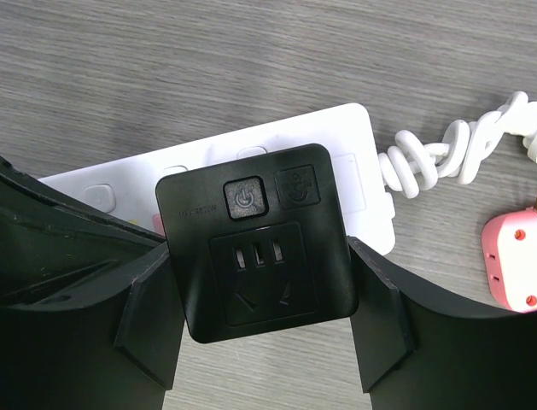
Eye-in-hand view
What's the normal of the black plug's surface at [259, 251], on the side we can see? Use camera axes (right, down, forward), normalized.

[-0.07, 0.05, -1.00]

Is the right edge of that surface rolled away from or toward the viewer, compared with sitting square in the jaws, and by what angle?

3° toward the viewer.

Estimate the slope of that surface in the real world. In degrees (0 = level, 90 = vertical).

1°.

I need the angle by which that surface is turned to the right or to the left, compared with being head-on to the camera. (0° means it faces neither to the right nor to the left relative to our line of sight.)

5° to the left.

